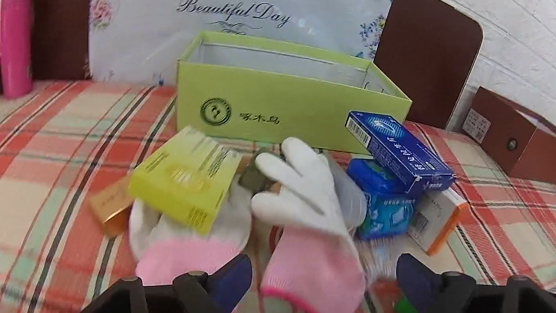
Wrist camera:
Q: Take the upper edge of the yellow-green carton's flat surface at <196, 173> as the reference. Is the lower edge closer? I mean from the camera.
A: Yes.
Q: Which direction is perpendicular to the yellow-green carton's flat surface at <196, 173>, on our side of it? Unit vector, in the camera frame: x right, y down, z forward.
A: [0.49, -0.81, -0.32]
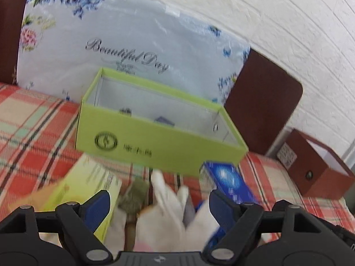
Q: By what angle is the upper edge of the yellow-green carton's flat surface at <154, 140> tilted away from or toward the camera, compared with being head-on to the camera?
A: 39 degrees toward.
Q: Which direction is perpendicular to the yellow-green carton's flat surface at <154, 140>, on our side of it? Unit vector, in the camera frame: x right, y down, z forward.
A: [0.11, 0.60, -0.80]
